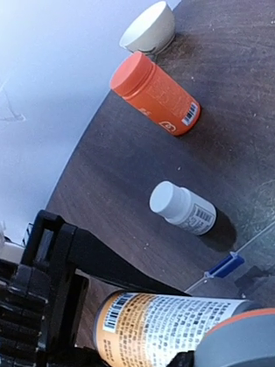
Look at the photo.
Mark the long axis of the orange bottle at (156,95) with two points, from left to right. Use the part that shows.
(120,65) and (192,126)
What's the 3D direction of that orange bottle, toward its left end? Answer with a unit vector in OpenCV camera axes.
(-0.75, -0.41, -0.52)
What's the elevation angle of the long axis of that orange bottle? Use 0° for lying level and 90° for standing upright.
89 degrees
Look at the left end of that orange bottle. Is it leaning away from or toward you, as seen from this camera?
toward
